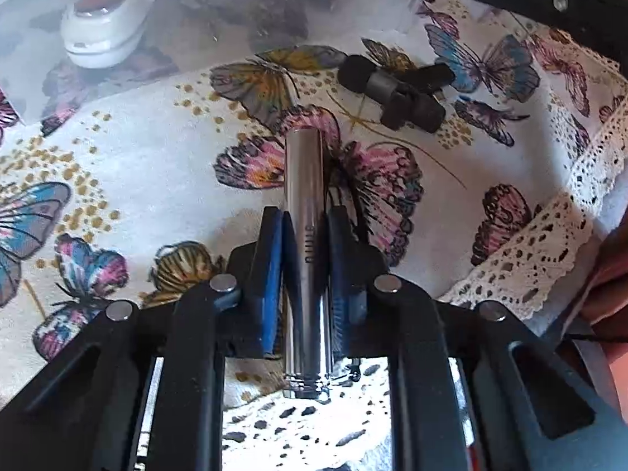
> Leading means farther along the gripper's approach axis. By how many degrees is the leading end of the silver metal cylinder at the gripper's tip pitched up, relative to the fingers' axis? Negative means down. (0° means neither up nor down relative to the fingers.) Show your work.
Ends: upper (303, 128); lower (310, 400)
Axis, lower to upper (right, down, forward): [-0.03, -0.92, 0.40]
Fingers: [-0.03, -0.54, 0.84]
Result: 34
